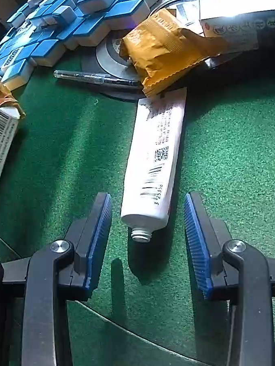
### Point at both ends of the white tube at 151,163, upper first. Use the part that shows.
161,84 and 139,242

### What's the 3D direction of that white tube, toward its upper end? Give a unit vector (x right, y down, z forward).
x=0.15, y=-0.87, z=0.47

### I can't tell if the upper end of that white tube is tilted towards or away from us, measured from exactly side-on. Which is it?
away from us

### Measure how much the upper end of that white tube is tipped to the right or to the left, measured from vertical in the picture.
8° to the right

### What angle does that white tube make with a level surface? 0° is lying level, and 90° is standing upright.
8°

